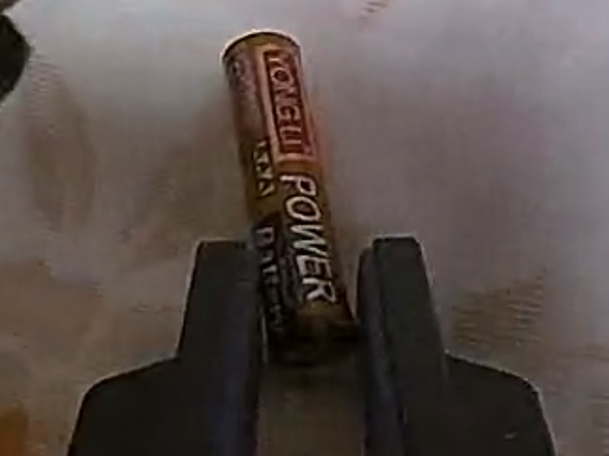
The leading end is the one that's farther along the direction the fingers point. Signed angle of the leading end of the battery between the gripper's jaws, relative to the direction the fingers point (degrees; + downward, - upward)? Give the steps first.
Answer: Ends: upper column 257, row 32; lower column 318, row 362
Axis, lower to upper (right, down, forward): [-0.17, -0.87, 0.46]
Fingers: [-0.01, -0.46, 0.89]
Result: -35
